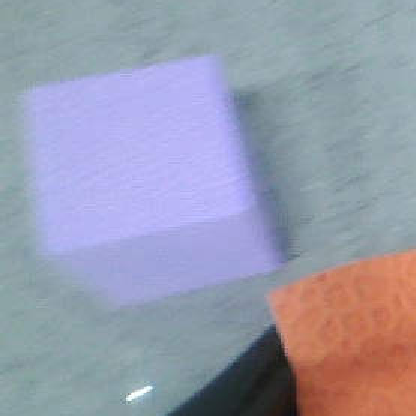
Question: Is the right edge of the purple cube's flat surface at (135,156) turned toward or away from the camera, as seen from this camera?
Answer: toward

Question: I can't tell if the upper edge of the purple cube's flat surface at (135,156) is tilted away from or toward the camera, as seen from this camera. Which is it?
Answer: away

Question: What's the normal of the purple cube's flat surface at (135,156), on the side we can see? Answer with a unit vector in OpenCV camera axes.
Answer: [-0.25, -0.41, -0.88]

